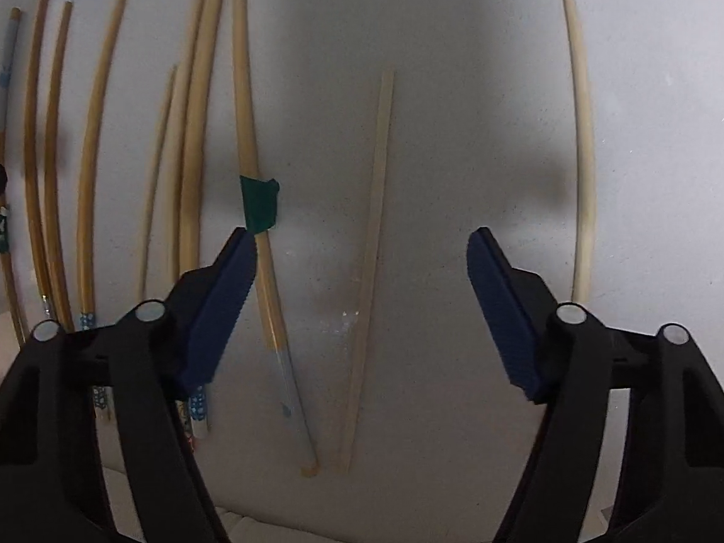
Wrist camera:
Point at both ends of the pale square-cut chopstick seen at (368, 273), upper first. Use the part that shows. (389, 70) and (345, 471)
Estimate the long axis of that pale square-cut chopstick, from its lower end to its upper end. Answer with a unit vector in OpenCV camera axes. x=0.10, y=-0.96, z=-0.28
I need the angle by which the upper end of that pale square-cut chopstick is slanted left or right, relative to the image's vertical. 6 deg right.
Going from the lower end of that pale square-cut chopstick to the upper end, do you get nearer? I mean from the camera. Yes.
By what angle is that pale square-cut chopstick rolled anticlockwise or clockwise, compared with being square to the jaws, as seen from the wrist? 6 deg clockwise.
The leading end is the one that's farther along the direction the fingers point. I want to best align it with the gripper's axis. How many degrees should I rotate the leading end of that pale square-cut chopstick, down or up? Turn it 72 deg down.
